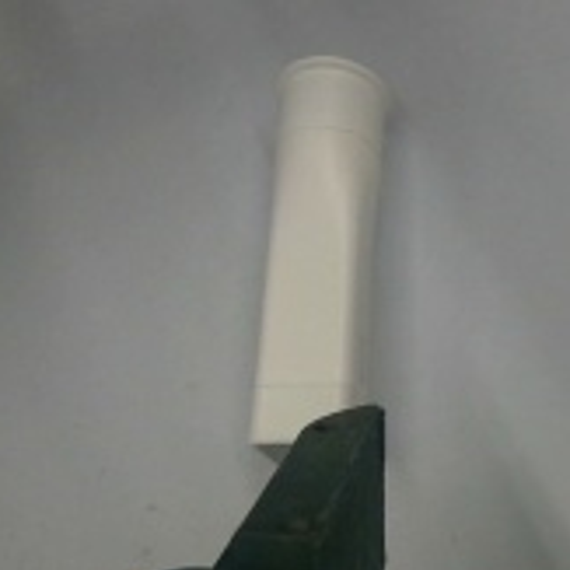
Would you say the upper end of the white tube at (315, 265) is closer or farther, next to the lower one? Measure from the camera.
farther
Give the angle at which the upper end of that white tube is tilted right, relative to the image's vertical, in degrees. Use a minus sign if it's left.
5
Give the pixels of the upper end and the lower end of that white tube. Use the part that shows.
(335, 57) and (298, 458)
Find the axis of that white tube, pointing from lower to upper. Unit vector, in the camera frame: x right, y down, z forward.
(0.11, -0.86, 0.49)
